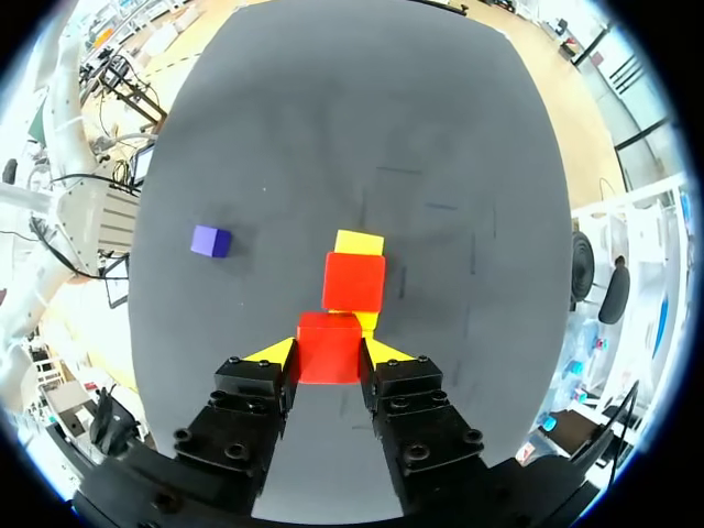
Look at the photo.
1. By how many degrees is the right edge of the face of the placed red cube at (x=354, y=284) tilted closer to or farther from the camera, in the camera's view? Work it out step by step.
Normal (right, down, forward): (0.02, -0.02, -1.00)
Result: farther by 2°
